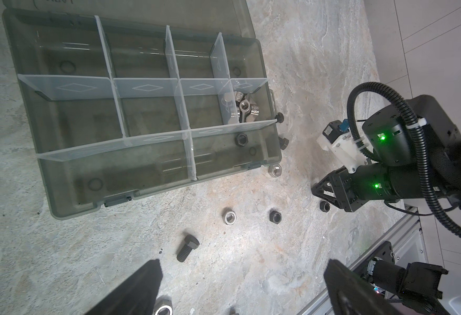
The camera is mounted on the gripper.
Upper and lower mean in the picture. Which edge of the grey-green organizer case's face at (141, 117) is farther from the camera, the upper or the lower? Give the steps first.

Normal (right, down, forward): [0.39, -0.10, -0.92]
Result: Upper.

